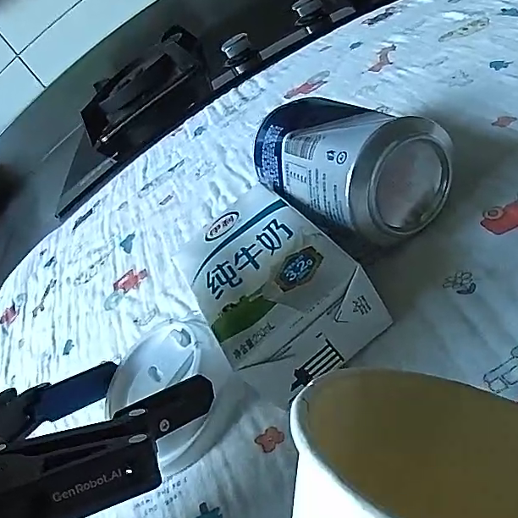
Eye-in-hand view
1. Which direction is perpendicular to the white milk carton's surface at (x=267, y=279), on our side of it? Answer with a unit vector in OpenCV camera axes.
[-0.56, -0.63, -0.54]
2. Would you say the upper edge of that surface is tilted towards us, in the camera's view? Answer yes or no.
no
